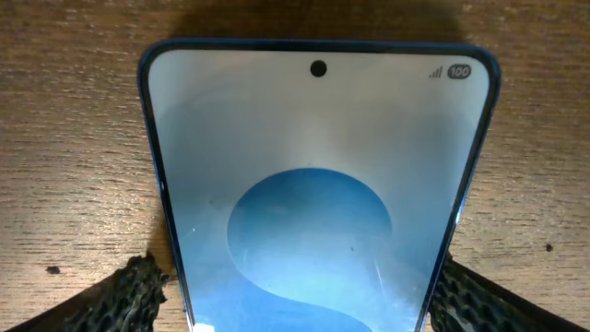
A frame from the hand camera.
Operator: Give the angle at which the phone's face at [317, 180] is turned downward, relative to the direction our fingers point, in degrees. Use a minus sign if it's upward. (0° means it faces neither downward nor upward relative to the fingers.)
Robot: 0
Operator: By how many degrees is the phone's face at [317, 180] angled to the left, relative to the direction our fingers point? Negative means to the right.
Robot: 0
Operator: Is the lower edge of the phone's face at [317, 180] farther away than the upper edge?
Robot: yes
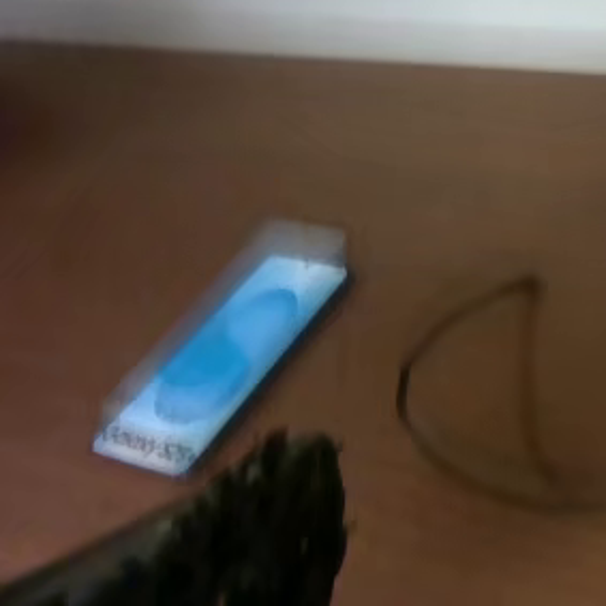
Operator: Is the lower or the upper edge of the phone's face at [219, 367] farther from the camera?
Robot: upper
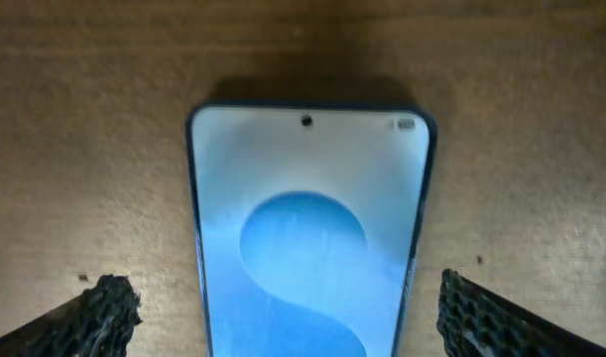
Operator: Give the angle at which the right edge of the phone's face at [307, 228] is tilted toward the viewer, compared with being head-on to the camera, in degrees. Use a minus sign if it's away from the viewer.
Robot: 4
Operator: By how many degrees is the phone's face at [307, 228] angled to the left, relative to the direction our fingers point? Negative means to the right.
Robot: 6
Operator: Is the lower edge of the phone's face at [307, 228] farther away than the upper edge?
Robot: yes
